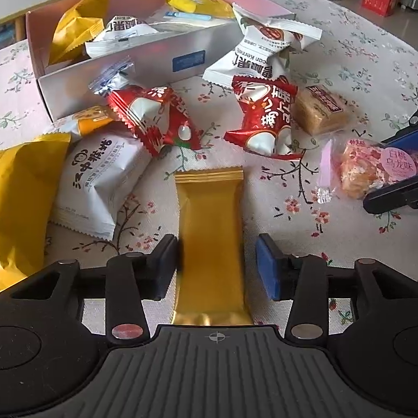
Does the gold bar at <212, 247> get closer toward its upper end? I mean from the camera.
No
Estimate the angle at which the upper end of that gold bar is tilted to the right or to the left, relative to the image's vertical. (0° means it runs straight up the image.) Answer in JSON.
{"direction": "none", "degrees": 0}
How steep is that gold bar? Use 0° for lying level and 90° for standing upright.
0 deg
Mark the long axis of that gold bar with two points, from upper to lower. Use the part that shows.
<213, 167> and <212, 326>
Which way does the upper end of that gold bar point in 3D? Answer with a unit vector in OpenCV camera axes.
x=0.02, y=-0.84, z=0.55
